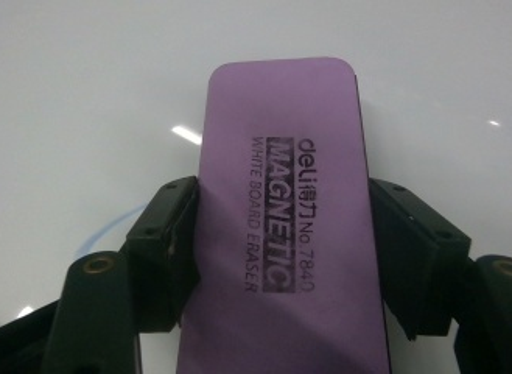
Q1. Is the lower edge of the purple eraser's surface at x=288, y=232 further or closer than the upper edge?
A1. Closer

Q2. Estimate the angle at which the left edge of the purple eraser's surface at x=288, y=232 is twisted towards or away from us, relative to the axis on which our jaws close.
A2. Away by 7 degrees

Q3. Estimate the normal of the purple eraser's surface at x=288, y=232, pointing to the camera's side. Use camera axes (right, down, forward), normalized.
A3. [-0.09, -0.35, -0.93]

